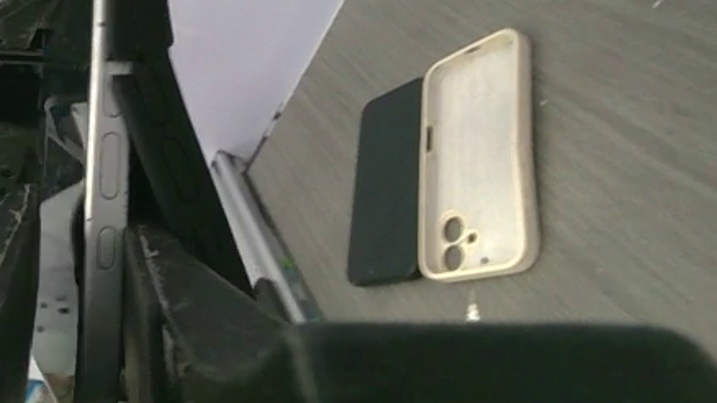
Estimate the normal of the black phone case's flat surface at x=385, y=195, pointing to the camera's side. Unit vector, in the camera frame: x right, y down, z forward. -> [-0.78, -0.28, -0.56]
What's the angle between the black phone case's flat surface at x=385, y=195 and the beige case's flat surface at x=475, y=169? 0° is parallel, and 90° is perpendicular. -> 2 deg
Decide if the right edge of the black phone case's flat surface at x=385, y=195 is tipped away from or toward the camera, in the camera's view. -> toward the camera
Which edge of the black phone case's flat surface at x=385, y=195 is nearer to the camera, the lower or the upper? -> the lower edge
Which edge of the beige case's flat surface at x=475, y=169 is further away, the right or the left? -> the left edge
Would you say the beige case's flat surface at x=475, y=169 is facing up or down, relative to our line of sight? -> up
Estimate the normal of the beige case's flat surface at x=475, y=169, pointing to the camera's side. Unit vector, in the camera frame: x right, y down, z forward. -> [-0.79, -0.26, -0.55]
